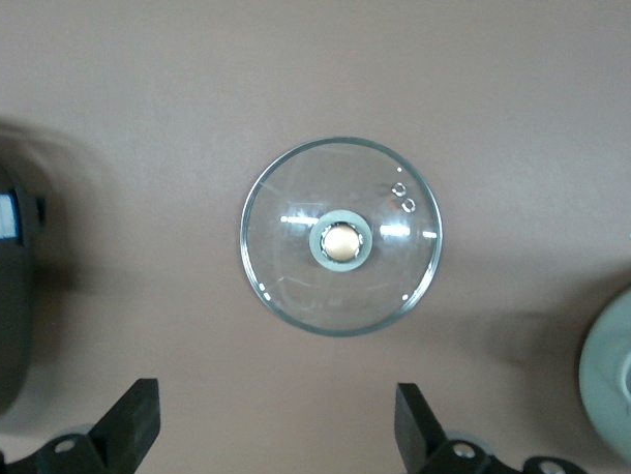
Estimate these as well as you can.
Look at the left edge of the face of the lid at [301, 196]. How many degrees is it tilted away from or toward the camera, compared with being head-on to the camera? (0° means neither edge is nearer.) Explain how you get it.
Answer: Normal (right, down, forward): x=-0.02, y=0.09, z=-1.00
Result: 3° away
